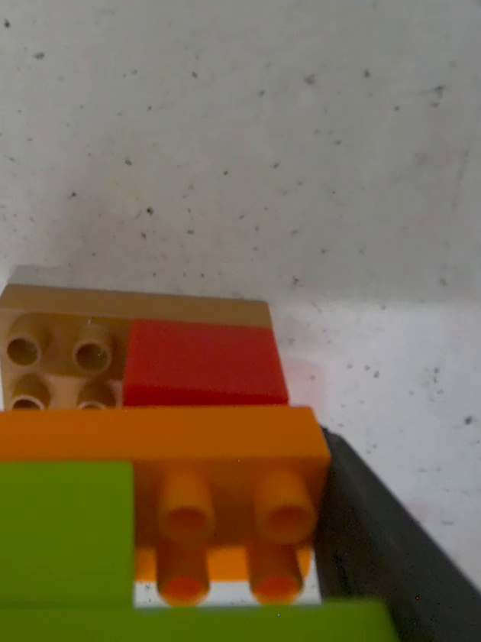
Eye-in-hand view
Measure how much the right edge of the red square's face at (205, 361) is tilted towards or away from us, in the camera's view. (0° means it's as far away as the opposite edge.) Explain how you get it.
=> Normal (right, down, forward): [0.11, -0.80, -0.59]
Result: 7 degrees away from us
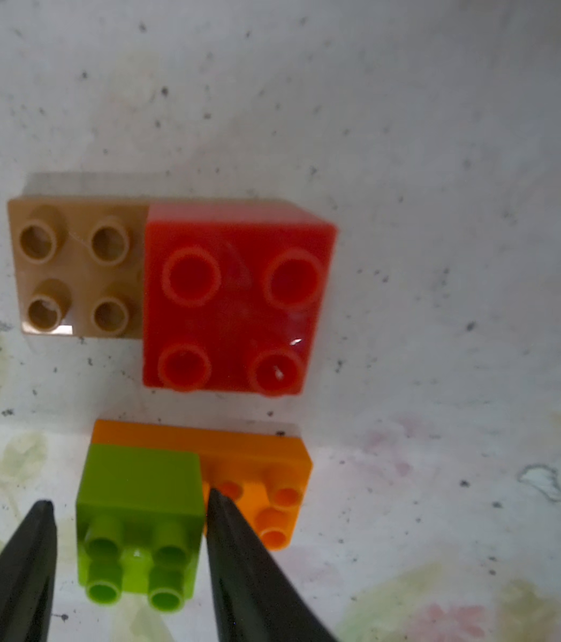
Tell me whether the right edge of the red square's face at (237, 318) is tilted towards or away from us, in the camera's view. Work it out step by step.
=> Normal (right, down, forward): [0.25, 0.35, -0.90]
Result: away from us
